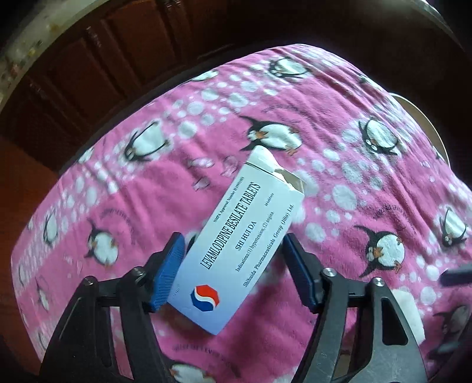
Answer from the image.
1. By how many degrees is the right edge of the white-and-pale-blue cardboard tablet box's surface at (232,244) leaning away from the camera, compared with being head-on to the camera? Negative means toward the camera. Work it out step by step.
Normal (right, down, forward): [-0.03, -0.28, -0.96]
Result: -3
